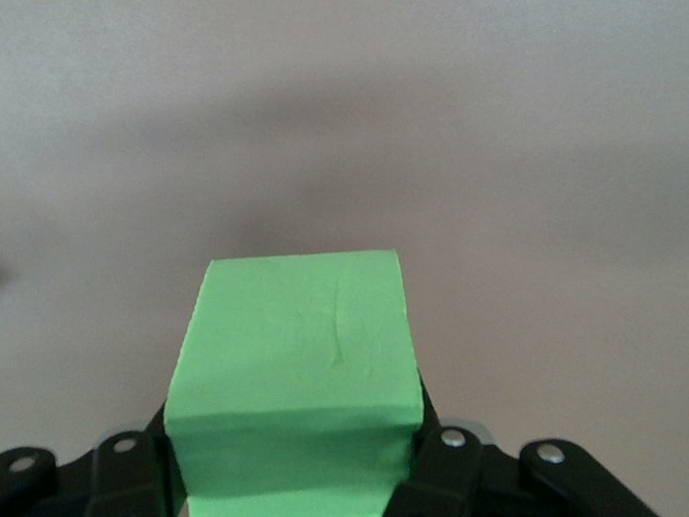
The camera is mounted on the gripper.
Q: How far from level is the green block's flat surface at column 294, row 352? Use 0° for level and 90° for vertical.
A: 84 degrees.
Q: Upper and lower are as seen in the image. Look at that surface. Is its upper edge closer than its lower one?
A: No.
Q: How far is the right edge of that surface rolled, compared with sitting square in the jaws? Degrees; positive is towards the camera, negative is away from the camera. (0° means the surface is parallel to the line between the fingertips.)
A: 2
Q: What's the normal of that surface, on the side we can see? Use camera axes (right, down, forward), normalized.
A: x=-0.04, y=-0.85, z=-0.53
